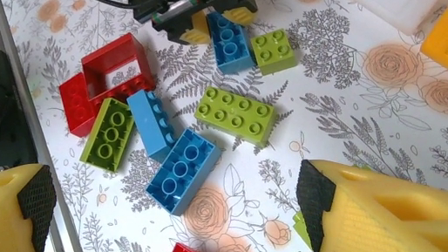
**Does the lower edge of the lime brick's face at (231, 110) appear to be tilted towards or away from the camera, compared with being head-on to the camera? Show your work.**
Normal (right, down, forward): (-0.25, -0.33, -0.91)
Result: Towards the camera.

